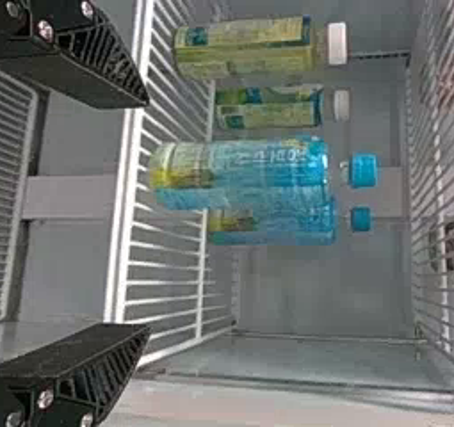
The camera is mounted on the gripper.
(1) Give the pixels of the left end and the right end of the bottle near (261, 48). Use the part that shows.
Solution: (175, 55) and (346, 41)
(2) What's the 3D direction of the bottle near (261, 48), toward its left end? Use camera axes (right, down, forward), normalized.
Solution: (-0.96, 0.02, 0.29)
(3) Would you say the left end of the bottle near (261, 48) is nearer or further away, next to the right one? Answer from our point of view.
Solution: Further away
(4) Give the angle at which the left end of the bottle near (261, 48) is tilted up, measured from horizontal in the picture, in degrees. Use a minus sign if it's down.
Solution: -5
